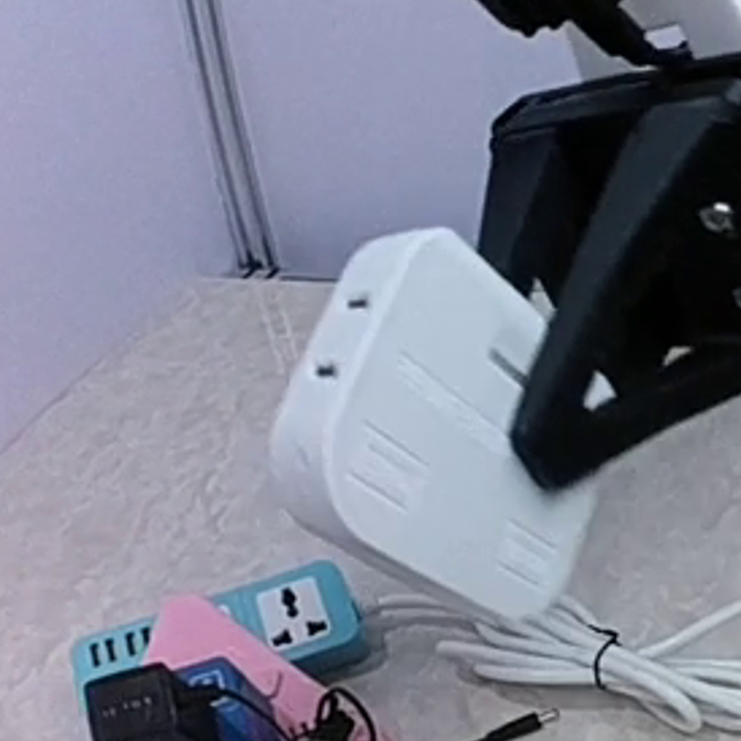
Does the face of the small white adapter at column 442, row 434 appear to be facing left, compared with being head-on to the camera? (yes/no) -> No.
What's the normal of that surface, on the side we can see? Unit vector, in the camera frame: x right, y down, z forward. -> (0.58, -0.01, -0.81)
